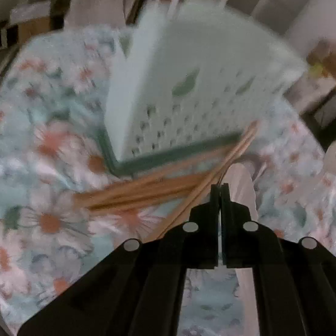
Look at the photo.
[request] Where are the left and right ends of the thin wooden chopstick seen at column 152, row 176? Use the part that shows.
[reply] column 74, row 206 and column 231, row 146
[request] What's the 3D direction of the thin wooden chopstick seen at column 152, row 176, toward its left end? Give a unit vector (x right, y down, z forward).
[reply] x=-0.86, y=0.33, z=-0.39
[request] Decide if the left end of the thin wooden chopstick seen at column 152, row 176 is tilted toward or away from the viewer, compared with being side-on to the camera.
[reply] Toward
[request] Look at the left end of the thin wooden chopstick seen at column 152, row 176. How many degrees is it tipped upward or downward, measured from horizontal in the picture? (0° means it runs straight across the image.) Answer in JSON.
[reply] {"direction": "down", "degrees": 21}
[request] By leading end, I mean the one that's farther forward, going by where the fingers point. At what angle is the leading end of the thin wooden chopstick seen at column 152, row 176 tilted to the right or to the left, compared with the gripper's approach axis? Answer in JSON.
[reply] {"direction": "right", "degrees": 47}
